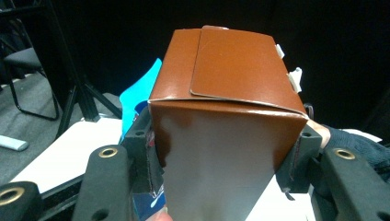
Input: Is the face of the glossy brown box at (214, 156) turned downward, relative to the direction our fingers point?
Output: Yes.
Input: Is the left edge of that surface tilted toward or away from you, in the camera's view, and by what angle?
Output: Away from me by 1°.
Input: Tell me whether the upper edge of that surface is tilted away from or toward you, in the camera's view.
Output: Toward me.
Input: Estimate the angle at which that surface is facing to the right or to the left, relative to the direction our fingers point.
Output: To the left by 5°.
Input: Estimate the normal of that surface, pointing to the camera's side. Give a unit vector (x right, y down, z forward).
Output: x=-0.08, y=0.62, z=-0.78
